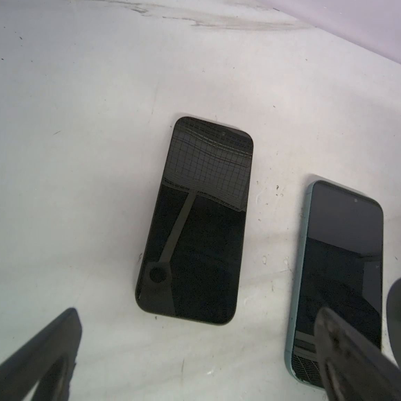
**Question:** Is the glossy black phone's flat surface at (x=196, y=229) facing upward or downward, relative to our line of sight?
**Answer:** Upward.

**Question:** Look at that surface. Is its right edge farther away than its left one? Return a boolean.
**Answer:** True

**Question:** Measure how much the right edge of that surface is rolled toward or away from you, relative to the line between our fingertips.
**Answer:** Away from me by 11°.

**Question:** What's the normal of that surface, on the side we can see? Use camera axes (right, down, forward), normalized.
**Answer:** (0.20, -0.27, -0.94)

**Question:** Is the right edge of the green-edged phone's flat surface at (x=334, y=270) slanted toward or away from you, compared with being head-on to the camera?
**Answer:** Away from me.

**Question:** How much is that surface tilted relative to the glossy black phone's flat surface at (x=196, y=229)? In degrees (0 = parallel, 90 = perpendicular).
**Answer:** 2°.

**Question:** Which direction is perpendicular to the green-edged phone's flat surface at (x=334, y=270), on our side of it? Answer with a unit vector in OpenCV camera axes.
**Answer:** (0.18, -0.27, -0.95)

